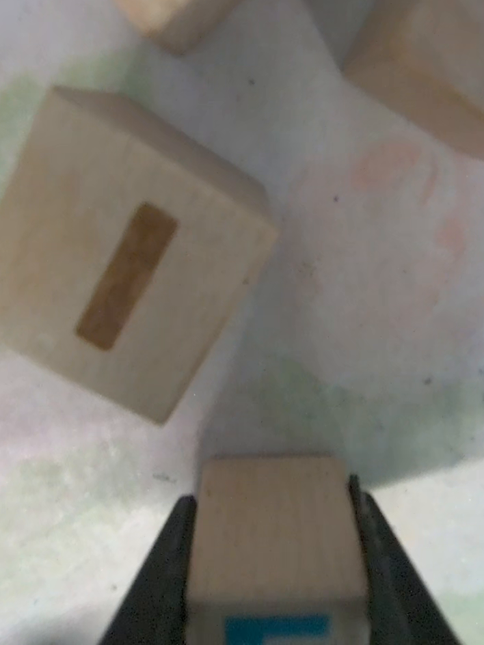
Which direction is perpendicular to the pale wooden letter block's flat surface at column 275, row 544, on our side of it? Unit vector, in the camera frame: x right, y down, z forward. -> x=-0.01, y=-0.93, z=-0.38
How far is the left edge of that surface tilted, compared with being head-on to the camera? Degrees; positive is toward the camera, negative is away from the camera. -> 1
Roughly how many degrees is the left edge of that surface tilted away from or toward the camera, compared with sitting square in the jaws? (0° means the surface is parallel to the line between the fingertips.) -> 0°
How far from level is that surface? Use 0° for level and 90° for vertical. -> 87°
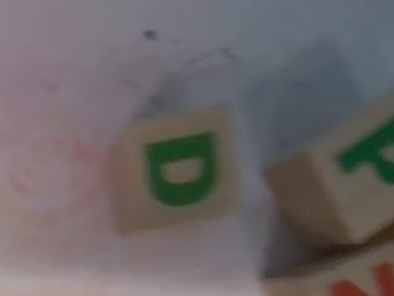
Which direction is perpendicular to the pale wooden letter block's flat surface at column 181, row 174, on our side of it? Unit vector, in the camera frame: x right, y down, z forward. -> x=0.31, y=-0.19, z=-0.93
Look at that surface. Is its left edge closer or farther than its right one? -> Closer
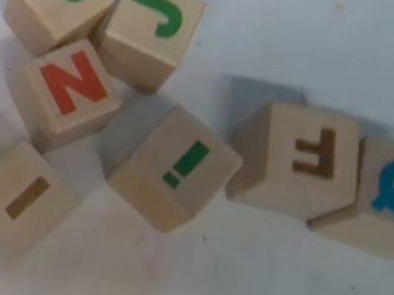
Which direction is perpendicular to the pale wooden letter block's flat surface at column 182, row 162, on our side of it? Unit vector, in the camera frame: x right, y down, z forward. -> x=0.36, y=-0.28, z=-0.89
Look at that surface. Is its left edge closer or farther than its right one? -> Closer
